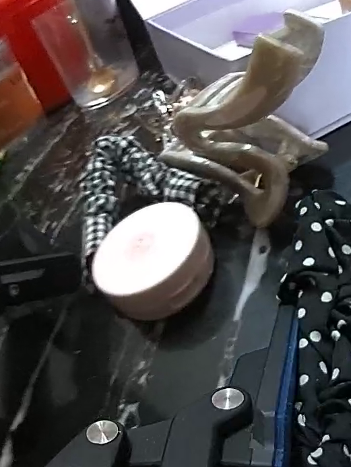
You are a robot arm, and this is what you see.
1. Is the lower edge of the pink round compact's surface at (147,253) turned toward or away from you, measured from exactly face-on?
toward me
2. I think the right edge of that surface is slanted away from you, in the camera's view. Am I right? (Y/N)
N
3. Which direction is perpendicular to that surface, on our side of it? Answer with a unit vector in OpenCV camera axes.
[-0.43, -0.67, -0.61]
